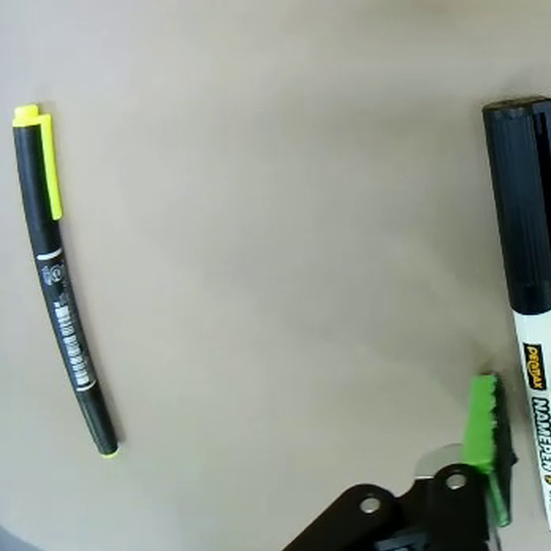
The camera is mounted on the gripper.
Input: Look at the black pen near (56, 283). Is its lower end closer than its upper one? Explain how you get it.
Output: Ends: lower (110, 456); upper (30, 105)
Axis, upper to lower (right, down, forward): x=0.07, y=0.90, z=0.43
Result: No
